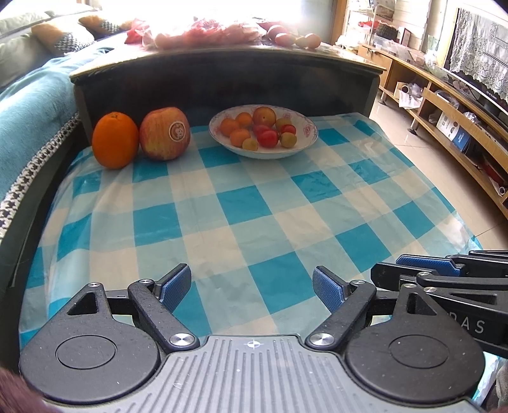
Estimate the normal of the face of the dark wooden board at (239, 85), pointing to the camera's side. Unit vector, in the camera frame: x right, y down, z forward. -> (0.23, 0.73, -0.64)
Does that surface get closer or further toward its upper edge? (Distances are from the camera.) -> closer
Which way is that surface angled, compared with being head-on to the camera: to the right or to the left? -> right
